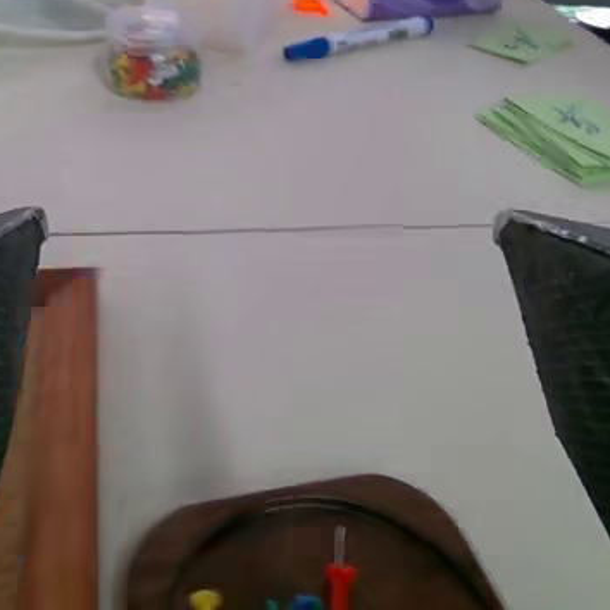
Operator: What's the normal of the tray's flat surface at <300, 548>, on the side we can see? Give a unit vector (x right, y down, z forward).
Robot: [0.19, -0.67, -0.72]
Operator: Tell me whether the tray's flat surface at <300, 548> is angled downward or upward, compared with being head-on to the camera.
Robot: upward
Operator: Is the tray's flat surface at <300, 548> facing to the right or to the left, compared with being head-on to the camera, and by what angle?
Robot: to the right by 13°
